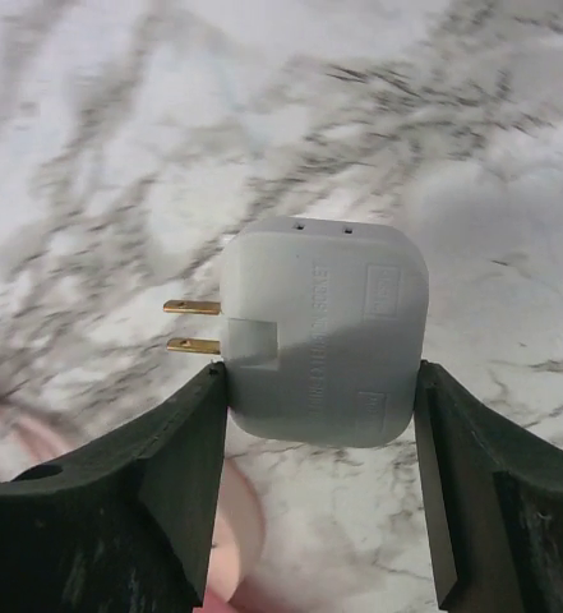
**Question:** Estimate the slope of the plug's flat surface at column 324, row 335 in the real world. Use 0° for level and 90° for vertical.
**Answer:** 15 deg

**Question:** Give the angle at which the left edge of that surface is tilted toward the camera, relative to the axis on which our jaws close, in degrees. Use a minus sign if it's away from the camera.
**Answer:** -4

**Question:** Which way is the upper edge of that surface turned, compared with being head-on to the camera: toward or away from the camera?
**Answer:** toward

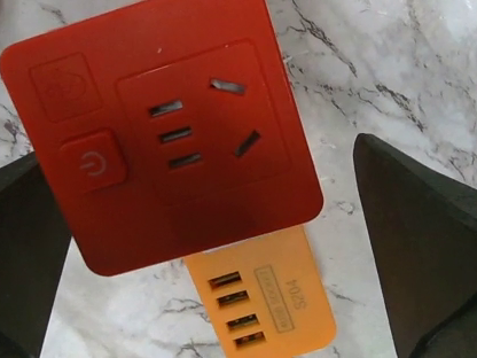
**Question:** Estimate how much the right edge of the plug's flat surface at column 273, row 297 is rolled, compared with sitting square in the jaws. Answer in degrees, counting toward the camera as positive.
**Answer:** 0

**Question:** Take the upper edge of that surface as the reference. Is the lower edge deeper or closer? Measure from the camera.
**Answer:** deeper

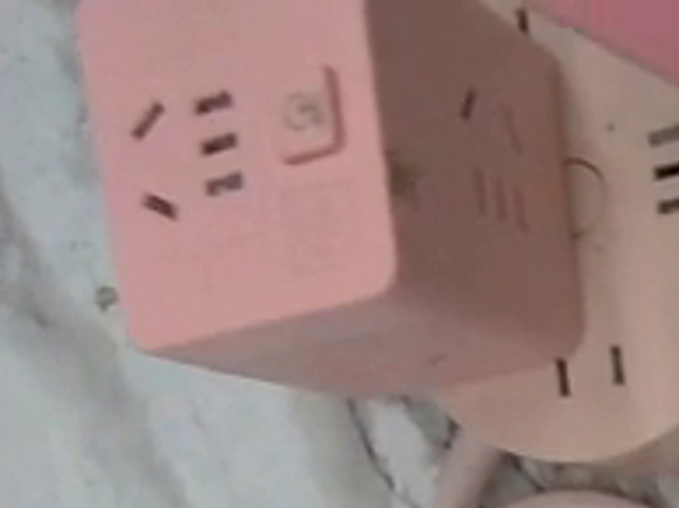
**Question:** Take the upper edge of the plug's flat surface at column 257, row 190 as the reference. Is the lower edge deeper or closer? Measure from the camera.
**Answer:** closer

